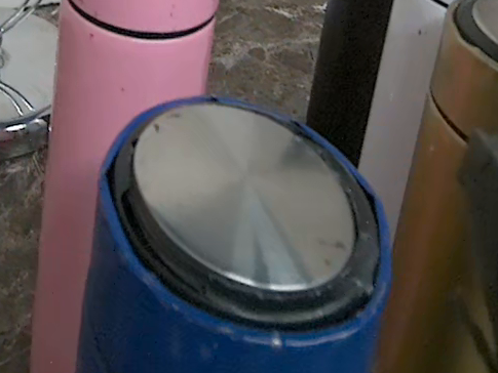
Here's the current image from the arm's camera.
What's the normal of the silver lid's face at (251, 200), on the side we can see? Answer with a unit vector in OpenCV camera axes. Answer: [0.25, -0.68, -0.69]
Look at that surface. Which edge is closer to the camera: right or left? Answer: Left
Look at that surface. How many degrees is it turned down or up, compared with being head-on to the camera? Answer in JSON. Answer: {"direction": "up", "degrees": 44}
